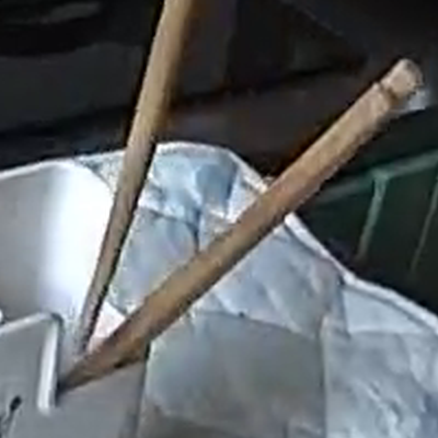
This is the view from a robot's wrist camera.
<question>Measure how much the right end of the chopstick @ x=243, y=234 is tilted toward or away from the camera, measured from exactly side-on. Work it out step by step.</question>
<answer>Ends: right x=418, y=68; left x=61, y=395
Axis, left to right (right, down, forward): (0.61, -0.56, -0.57)
Result: toward the camera by 36°</answer>
